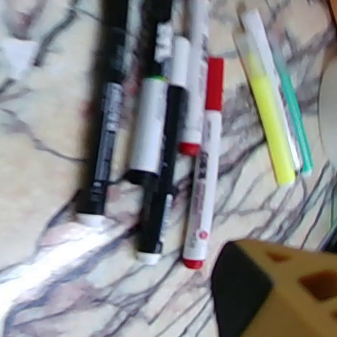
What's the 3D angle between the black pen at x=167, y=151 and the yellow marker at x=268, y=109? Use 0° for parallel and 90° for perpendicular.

39°

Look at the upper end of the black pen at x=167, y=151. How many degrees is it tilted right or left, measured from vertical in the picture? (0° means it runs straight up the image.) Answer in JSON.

{"direction": "right", "degrees": 11}

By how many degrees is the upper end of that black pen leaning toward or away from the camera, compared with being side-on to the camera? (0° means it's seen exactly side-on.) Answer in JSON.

{"direction": "away", "degrees": 7}

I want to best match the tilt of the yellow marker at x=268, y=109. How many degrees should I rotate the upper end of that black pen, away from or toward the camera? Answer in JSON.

{"turn": "toward", "degrees": 24}

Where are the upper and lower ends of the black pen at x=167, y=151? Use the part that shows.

x=185, y=37 and x=143, y=263

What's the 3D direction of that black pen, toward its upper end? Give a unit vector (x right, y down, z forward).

(0.17, -0.98, 0.08)

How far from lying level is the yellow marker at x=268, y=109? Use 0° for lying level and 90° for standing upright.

1°

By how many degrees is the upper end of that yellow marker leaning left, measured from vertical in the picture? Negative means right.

17

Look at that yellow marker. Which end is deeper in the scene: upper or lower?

lower

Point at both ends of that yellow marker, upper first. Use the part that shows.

x=242, y=34 and x=289, y=184

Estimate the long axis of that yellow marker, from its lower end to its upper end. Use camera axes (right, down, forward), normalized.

(-0.34, -0.88, -0.33)

